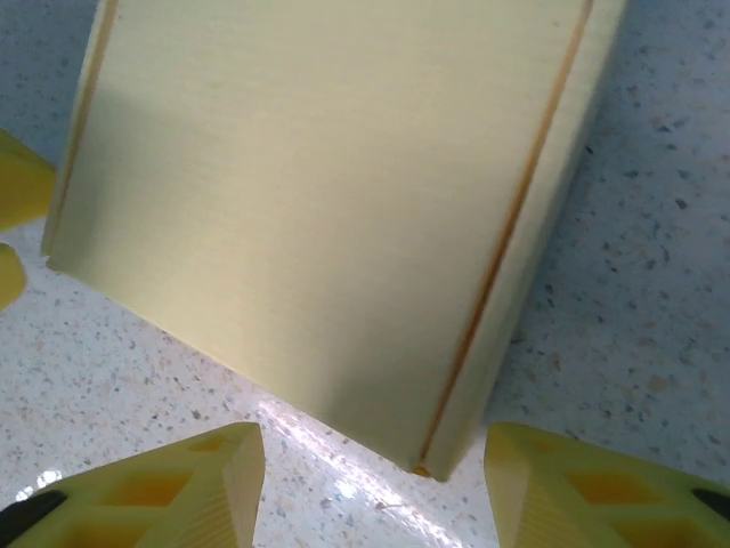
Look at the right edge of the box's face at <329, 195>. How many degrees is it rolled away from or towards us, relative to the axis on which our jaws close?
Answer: 24 deg towards.
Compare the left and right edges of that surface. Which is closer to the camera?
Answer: Right.
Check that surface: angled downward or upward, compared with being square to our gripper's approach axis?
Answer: Up.
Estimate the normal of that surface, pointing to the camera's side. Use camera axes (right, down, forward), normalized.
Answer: x=-0.42, y=-0.05, z=-0.91
